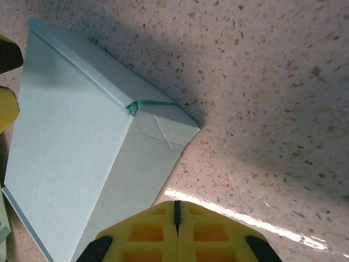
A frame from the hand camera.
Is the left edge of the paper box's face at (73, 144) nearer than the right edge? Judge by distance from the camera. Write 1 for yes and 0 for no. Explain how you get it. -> Normal (right, down, forward): [-0.53, 0.12, -0.84]
Result: 0
